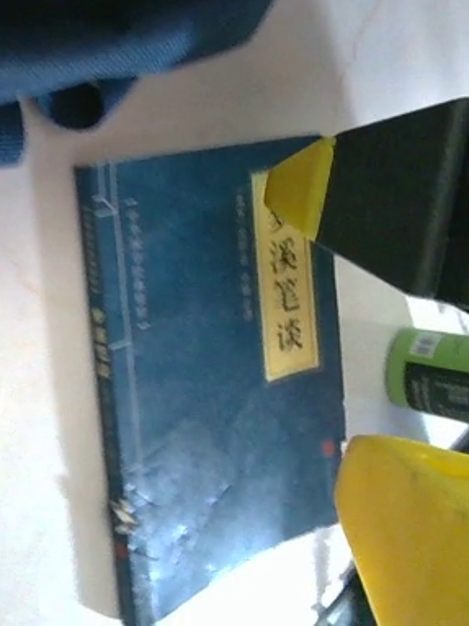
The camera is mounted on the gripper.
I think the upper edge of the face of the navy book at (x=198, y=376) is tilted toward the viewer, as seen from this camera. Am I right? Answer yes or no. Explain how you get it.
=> Normal (right, down, forward): (0.77, 0.14, -0.63)
Result: yes
